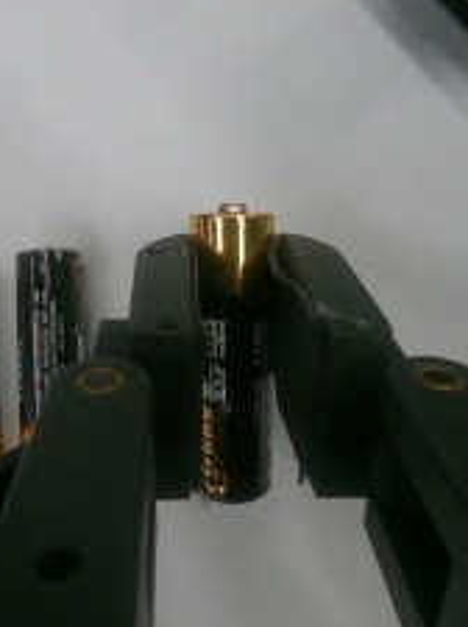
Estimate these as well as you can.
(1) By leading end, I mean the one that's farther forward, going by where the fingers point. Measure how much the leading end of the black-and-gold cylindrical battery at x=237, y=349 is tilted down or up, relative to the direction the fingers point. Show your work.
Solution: Ends: upper x=235, y=204; lower x=238, y=500
Axis, lower to upper (right, down, forward): x=-0.01, y=-1.00, z=-0.05
Fingers: x=-0.08, y=-0.33, z=0.94
Result: 74 degrees up
